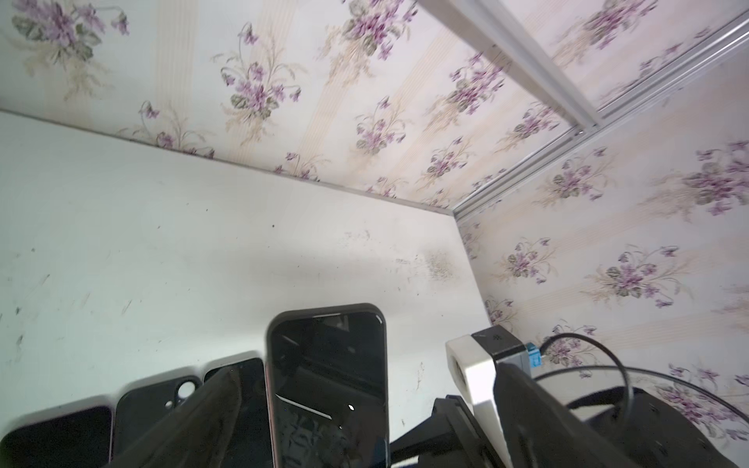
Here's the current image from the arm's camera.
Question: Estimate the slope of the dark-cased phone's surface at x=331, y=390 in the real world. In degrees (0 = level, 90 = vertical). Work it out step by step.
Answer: Normal (right, down, forward): (0.24, 0.15, -0.96)
Up: (0.57, -0.44, -0.70)
Result: 42°

